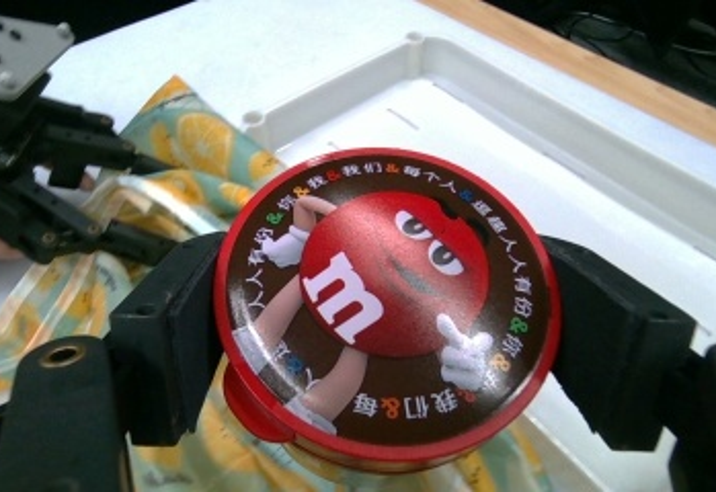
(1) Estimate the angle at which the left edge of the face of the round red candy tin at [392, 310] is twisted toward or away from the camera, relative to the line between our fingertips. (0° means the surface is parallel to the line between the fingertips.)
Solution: toward the camera by 1 degree
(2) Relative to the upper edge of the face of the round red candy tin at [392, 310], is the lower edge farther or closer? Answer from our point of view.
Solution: closer
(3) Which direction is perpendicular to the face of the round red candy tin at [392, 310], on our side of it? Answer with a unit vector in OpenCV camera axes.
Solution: [0.07, -0.48, -0.87]
